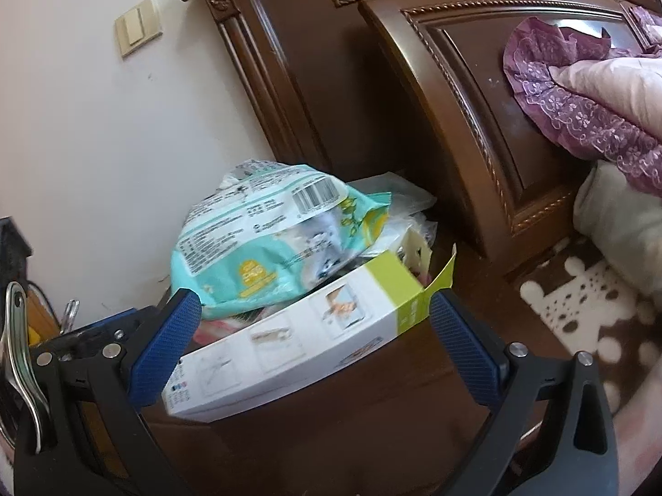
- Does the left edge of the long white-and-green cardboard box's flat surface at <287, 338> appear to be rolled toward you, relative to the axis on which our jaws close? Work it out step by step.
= Normal (right, down, forward): (-0.18, -0.57, -0.81)
Line between the fingertips: (1.00, 0.00, 0.06)
Result: No.
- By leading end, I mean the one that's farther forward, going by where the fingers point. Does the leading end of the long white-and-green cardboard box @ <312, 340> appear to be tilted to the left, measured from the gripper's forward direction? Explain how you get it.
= Ends: right <450, 250>; left <163, 405>
Axis, left to right (right, down, forward): (0.86, -0.49, 0.15)
Fingers: (-0.05, -0.39, 0.92)
Result: No.
